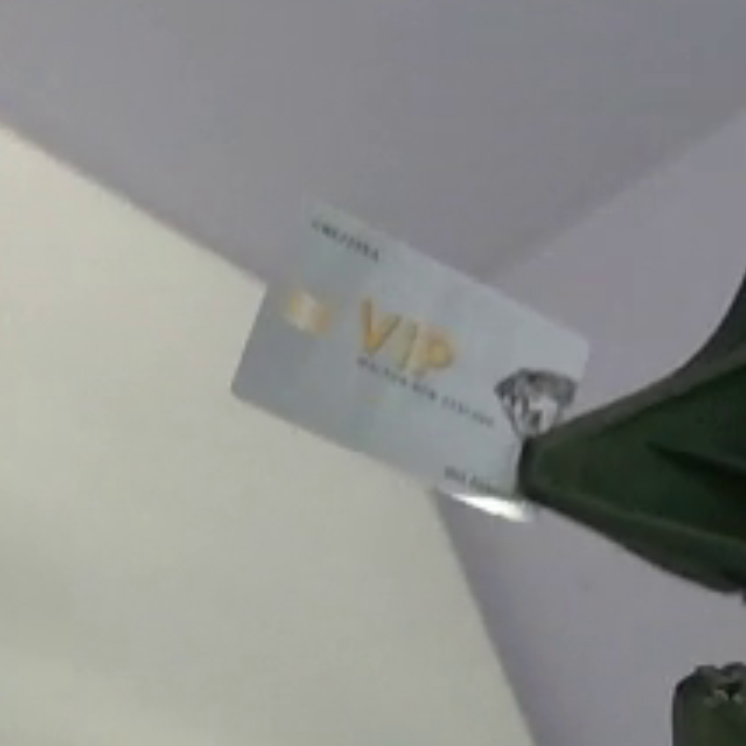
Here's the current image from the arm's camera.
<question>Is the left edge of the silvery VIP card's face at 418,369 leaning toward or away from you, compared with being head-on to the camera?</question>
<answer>toward</answer>
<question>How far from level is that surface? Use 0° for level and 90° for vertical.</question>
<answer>45 degrees</answer>
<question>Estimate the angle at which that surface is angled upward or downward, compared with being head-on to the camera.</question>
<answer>7 degrees up</answer>
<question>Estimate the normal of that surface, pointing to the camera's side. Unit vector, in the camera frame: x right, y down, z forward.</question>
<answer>(0.47, -0.10, -0.88)</answer>
